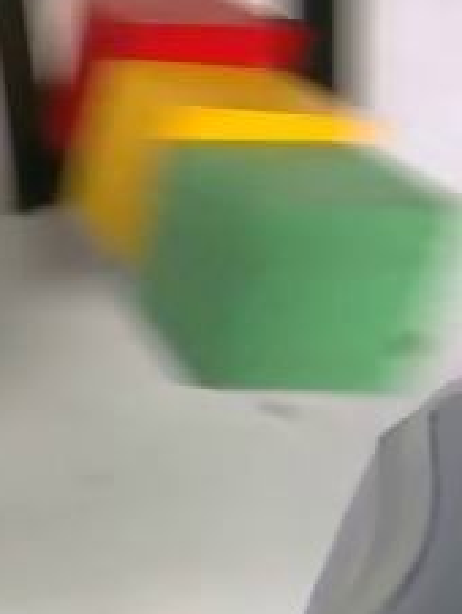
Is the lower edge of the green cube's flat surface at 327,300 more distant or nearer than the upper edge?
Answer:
More distant.
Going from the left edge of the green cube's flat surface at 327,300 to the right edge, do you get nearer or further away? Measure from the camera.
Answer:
Further away.
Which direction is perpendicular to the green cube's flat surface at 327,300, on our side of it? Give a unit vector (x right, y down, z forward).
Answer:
x=0.31, y=0.43, z=-0.85
